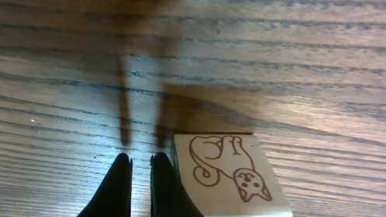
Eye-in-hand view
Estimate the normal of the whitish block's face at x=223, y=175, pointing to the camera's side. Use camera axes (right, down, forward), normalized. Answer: x=0.19, y=-0.69, z=-0.69
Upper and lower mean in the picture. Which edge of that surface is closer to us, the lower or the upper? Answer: Lower.
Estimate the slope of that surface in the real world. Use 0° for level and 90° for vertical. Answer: 88°.
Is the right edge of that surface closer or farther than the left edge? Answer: Farther.
